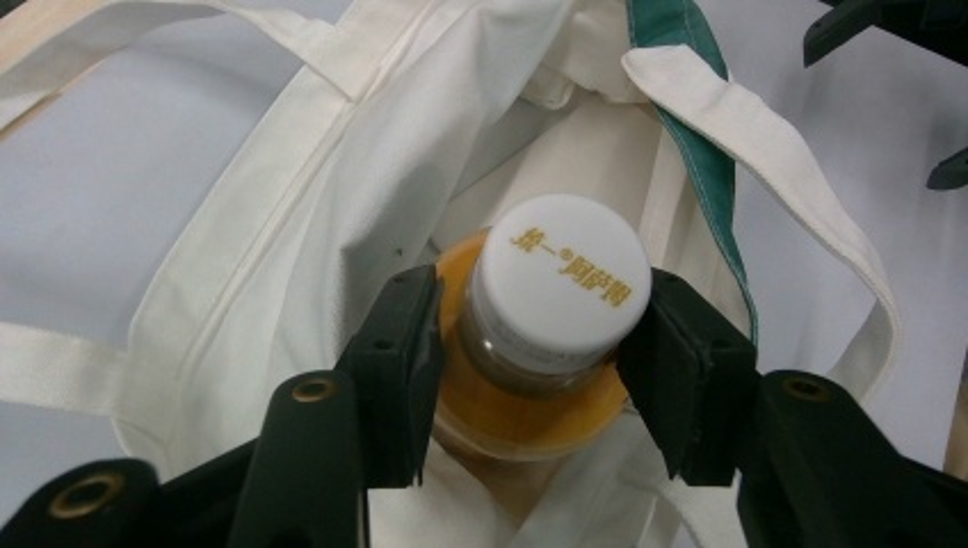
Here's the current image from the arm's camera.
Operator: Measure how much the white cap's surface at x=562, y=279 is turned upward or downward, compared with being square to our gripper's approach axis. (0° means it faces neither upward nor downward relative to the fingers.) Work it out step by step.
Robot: Normal (right, down, forward): (0.09, -0.32, -0.94)
Fingers: (0.00, -0.32, 0.95)
Result: 37° up.
